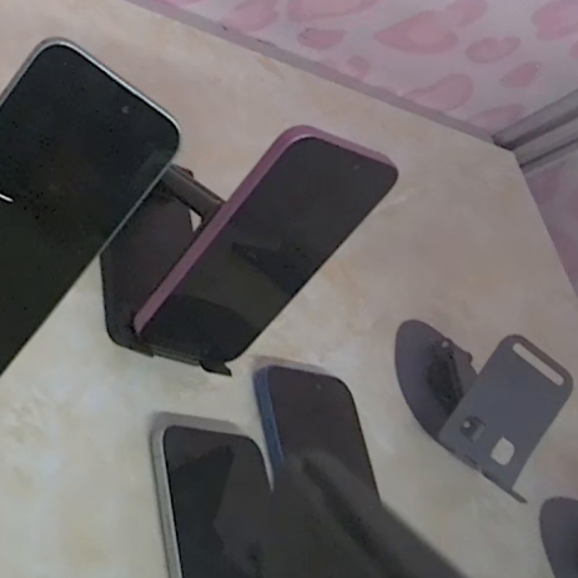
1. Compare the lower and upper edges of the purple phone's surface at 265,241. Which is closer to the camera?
The upper edge.
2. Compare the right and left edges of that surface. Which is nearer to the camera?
The left edge.
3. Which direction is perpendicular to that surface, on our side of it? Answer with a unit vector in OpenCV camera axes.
[0.36, 0.74, -0.57]
